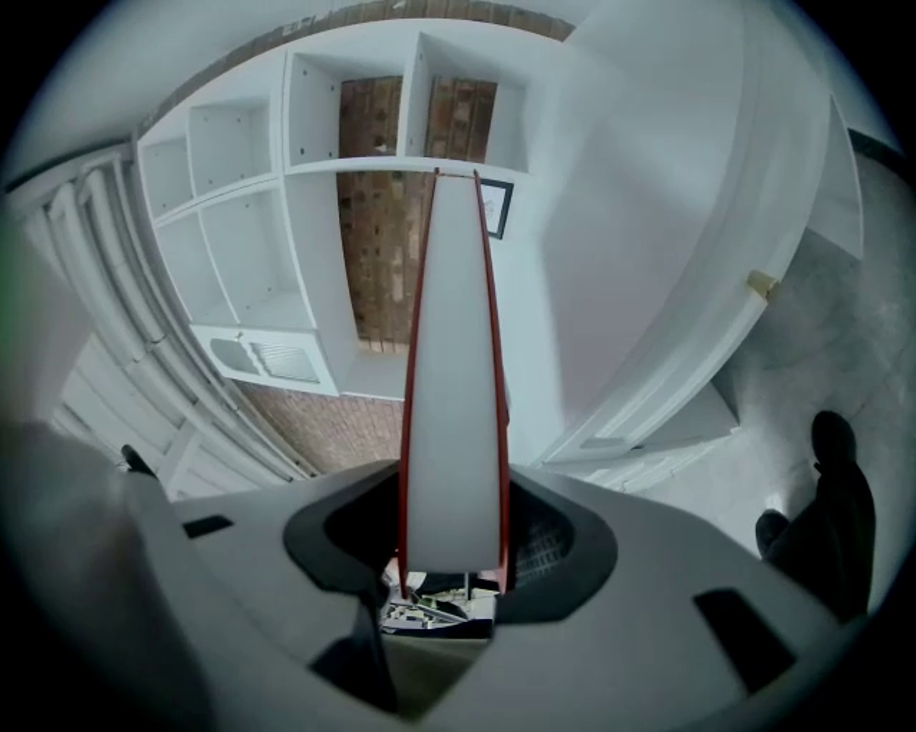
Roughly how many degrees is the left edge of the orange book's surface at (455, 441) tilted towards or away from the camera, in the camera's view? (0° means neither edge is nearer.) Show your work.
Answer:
Normal (right, down, forward): (0.08, -0.36, -0.93)
Result: Towards the camera by 4 deg.
